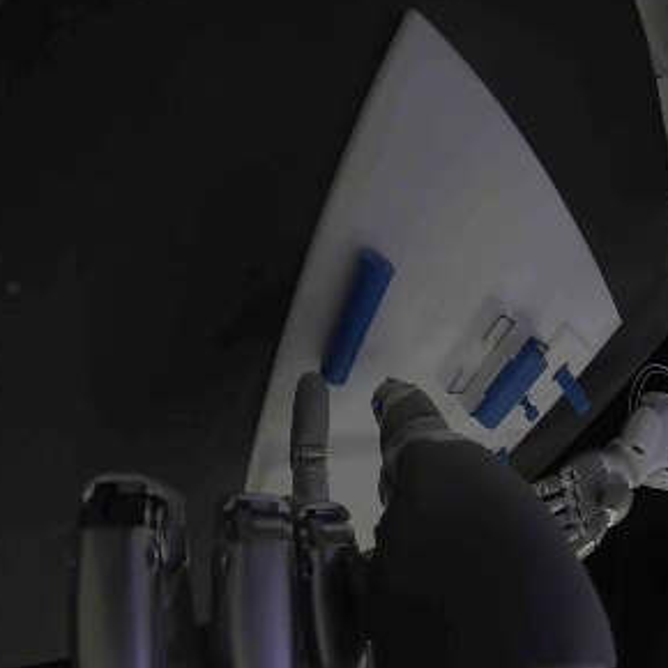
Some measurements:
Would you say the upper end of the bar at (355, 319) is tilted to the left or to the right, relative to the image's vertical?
right
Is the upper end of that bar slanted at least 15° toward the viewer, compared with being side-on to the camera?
yep
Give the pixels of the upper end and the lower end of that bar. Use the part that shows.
(382, 255) and (329, 382)
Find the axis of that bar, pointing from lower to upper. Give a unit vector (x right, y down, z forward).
[0.36, -0.78, -0.51]
